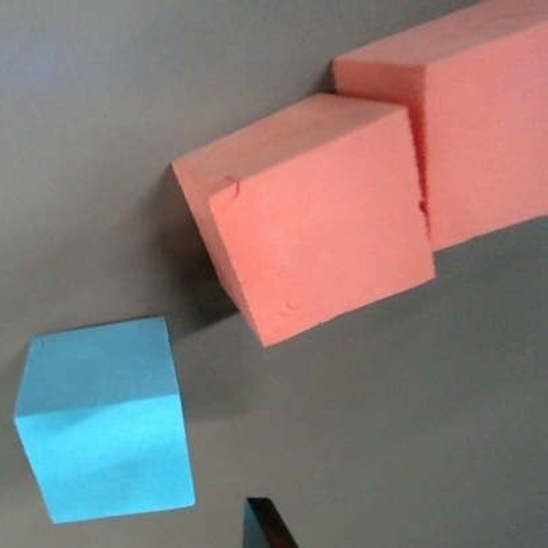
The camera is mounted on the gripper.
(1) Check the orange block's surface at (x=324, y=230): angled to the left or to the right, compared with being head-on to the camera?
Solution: right
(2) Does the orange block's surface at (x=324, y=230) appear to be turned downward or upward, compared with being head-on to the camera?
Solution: down
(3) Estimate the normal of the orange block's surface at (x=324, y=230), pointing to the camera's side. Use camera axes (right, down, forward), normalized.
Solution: (0.32, 0.40, -0.86)
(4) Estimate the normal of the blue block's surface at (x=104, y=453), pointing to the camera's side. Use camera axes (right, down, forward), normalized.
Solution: (0.27, 0.41, -0.87)
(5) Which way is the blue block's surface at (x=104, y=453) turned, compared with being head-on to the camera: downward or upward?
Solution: down
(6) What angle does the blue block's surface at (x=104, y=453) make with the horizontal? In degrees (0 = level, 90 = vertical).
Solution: 4 deg
